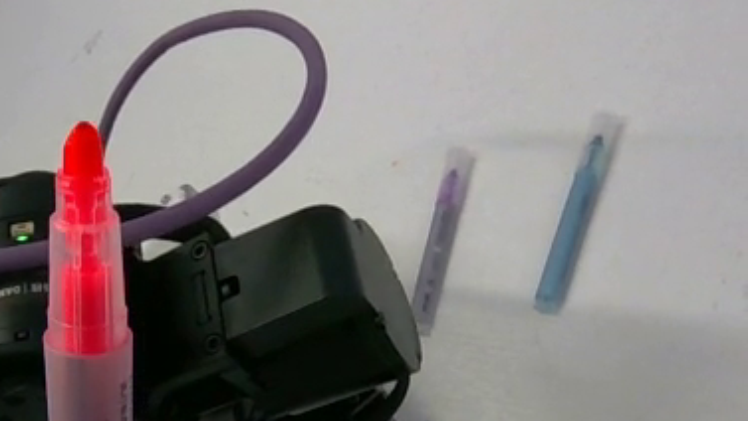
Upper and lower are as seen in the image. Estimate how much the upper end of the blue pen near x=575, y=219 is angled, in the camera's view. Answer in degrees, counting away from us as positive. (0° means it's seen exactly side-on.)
29
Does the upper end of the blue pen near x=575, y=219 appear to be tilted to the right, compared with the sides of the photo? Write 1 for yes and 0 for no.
1
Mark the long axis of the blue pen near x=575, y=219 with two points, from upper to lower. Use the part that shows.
x=610, y=117 and x=543, y=313
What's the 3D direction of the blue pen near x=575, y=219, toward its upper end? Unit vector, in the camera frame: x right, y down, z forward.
x=0.30, y=-0.84, z=0.45
